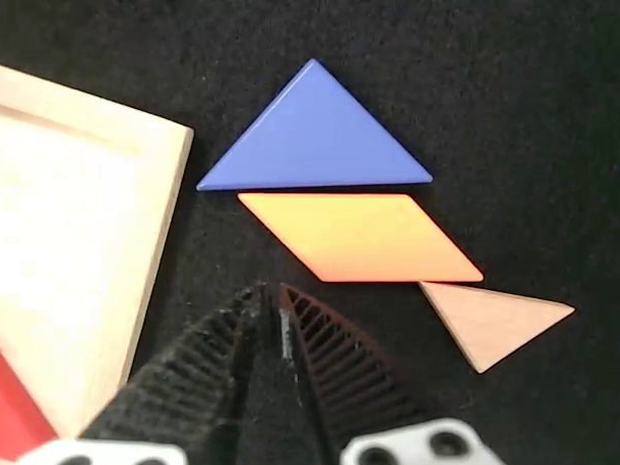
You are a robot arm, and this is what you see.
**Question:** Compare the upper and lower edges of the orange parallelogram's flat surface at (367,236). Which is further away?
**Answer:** The lower edge

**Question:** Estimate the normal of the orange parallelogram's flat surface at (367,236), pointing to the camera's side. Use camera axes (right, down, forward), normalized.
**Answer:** (0.05, 0.15, -0.99)

